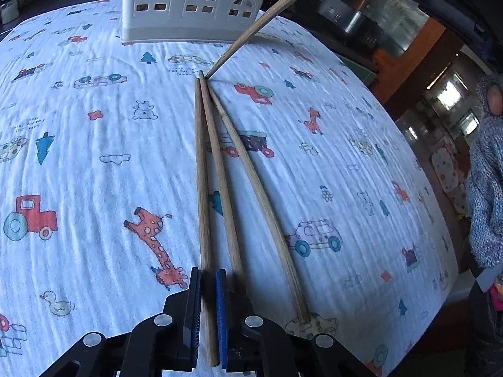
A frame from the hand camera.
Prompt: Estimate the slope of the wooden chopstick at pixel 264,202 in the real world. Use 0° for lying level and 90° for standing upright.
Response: 1°

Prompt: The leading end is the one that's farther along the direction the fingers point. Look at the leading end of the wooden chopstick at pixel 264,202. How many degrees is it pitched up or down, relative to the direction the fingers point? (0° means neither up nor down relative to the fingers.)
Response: Up by 55°

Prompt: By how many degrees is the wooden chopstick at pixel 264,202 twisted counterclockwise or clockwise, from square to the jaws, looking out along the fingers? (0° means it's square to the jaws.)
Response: Counterclockwise by 20°

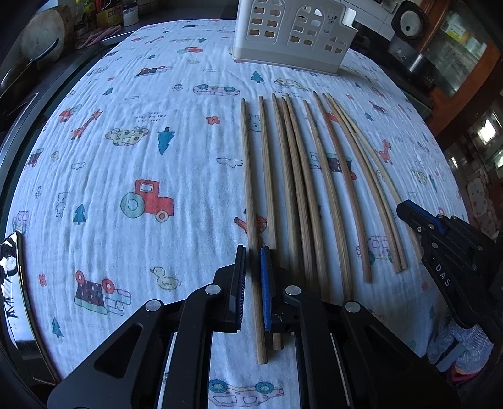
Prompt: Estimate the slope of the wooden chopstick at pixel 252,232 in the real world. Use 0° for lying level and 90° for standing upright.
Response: 0°

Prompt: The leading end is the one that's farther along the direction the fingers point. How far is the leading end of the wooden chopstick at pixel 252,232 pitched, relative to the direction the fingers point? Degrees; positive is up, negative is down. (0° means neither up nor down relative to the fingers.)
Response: 51

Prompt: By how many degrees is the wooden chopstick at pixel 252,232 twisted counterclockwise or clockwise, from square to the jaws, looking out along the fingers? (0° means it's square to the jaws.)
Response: Counterclockwise by 6°

